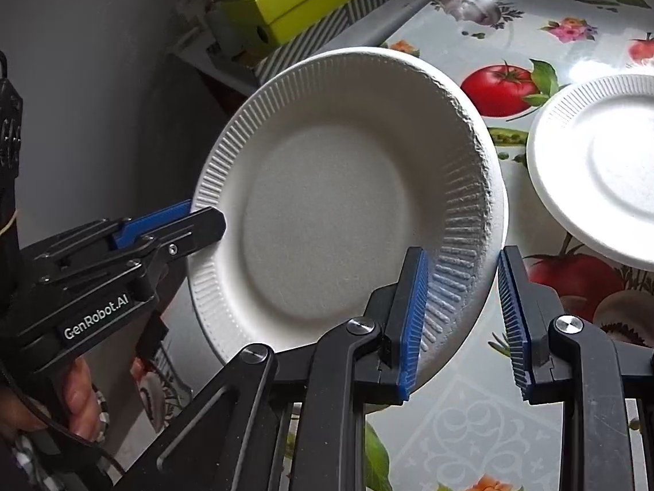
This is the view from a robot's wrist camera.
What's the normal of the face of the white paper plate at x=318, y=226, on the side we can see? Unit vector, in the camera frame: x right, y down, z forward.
x=-0.51, y=-0.28, z=-0.82
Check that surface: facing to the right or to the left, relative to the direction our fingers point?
Left.
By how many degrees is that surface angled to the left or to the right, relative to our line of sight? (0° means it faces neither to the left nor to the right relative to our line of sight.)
34 deg left.
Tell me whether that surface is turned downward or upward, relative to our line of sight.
Up.
